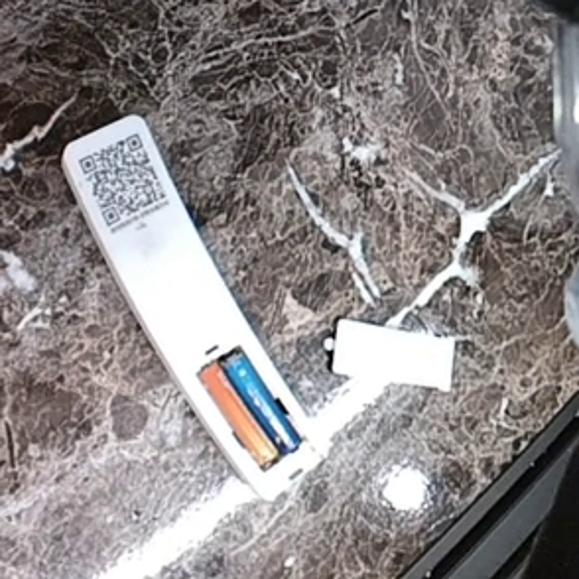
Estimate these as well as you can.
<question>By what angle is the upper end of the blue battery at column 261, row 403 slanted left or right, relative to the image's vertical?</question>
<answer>35° left</answer>
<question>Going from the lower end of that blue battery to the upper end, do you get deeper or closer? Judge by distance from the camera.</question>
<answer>Closer</answer>
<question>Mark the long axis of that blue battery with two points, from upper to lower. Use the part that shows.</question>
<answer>column 229, row 355 and column 295, row 450</answer>
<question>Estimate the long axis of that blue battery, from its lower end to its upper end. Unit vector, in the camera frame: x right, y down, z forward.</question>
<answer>(-0.50, -0.85, -0.16)</answer>
